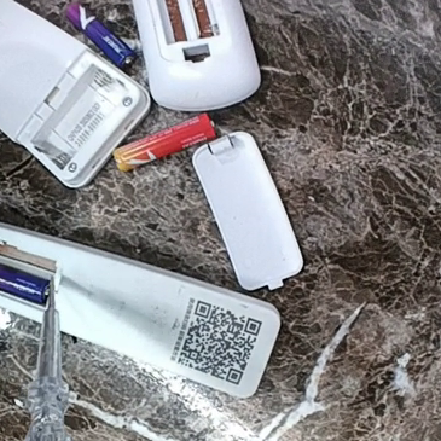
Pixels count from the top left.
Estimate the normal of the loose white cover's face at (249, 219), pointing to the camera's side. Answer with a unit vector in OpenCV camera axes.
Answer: (-0.07, -0.02, -1.00)
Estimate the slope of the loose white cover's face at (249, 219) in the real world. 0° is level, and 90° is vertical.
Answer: 2 deg
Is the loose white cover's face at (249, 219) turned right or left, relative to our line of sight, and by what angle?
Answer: 0 deg
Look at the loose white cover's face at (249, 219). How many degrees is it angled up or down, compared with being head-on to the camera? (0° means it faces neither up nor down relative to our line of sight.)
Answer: 1 deg up
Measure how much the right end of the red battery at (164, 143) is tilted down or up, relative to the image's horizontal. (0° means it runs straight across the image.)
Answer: 21 deg up
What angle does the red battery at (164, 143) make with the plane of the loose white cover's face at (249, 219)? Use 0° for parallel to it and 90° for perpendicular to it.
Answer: 1 deg
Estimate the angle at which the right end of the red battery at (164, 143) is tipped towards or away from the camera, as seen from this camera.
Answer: 6 deg towards
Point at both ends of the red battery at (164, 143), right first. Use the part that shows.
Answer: (214, 124) and (115, 163)
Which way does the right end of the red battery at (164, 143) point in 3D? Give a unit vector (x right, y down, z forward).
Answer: (0.95, -0.31, -0.05)
